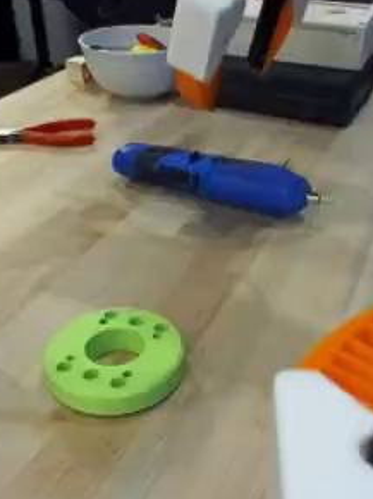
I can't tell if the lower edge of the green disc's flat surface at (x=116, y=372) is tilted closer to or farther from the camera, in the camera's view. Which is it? Closer.
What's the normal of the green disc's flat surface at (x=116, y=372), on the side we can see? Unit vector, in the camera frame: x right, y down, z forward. (-0.03, -0.84, -0.54)
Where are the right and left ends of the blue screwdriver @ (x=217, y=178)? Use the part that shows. (x=318, y=201) and (x=113, y=155)
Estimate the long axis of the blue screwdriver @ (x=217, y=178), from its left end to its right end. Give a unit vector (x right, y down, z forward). (0.85, 0.24, -0.47)
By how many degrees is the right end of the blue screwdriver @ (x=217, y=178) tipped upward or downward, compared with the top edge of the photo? 13 degrees down.
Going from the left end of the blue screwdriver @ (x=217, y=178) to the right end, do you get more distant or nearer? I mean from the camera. Nearer.
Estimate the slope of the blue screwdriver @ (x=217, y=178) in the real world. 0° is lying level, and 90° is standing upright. 1 degree.
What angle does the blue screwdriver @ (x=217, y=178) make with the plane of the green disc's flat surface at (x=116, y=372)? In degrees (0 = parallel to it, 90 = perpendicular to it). 2 degrees.
